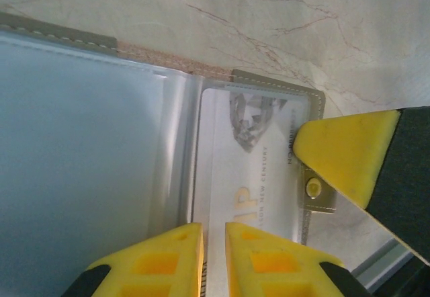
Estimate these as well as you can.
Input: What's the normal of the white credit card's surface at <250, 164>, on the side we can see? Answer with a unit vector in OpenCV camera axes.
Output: [0.57, 0.09, -0.82]
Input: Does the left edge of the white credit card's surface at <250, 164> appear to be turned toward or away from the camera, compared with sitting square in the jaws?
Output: Toward the camera
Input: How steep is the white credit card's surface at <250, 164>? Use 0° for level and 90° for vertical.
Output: 5°
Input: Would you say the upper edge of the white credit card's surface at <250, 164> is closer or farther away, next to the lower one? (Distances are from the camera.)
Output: Closer
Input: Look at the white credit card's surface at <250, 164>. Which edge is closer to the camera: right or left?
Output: The left edge
